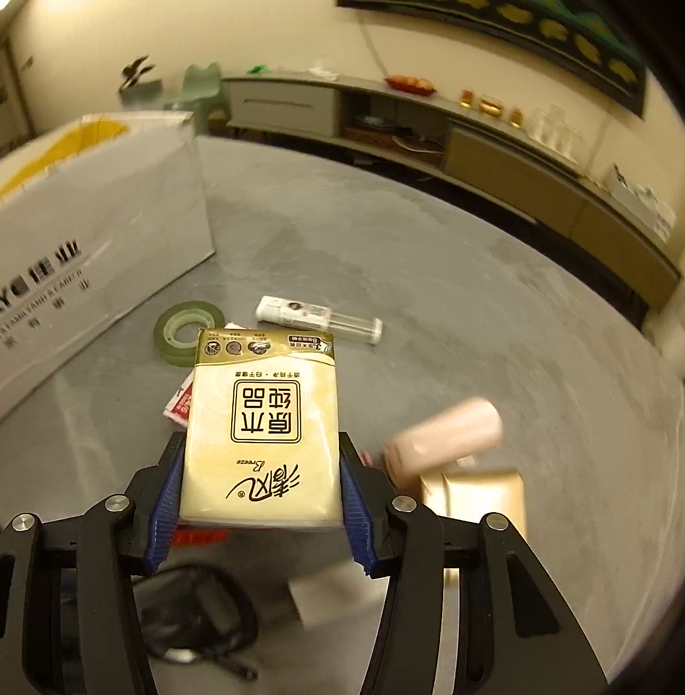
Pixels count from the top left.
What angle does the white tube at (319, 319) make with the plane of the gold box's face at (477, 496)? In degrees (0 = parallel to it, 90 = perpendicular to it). 4°
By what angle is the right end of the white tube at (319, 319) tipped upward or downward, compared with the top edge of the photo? downward by 13°
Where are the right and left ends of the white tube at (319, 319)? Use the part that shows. (381, 334) and (256, 305)
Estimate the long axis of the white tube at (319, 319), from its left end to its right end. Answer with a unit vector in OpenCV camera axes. (0.97, 0.22, 0.09)
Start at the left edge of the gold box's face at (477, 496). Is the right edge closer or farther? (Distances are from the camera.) farther
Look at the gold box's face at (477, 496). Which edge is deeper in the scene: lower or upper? the upper edge
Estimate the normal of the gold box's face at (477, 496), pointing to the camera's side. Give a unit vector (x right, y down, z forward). (0.14, -0.61, -0.78)
